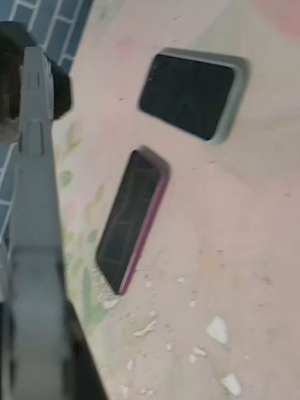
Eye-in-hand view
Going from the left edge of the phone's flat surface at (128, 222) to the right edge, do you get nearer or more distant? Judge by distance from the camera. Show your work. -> Normal (right, down, forward): [-0.79, -0.12, -0.61]
Result: nearer
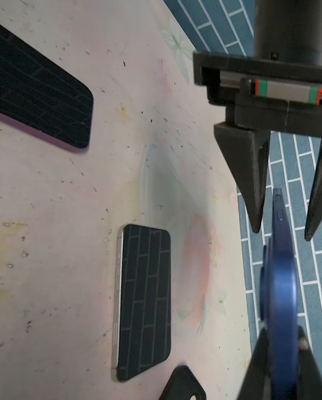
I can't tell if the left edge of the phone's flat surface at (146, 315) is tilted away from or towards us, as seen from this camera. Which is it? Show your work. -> Normal (right, down, forward): [0.74, -0.20, -0.64]
Result: towards
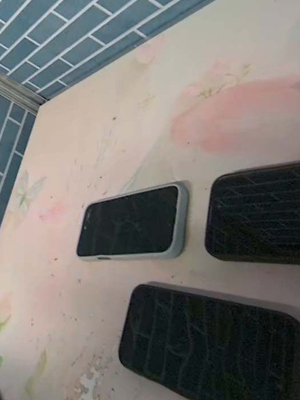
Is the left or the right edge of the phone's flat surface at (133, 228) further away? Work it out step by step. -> Normal (right, down, forward): [-0.67, -0.43, -0.61]
Result: left
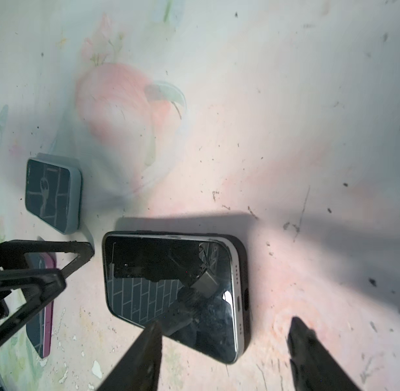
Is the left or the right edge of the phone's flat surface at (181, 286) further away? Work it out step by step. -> Normal (right, down, forward): [-0.62, 0.01, -0.78]
Result: left
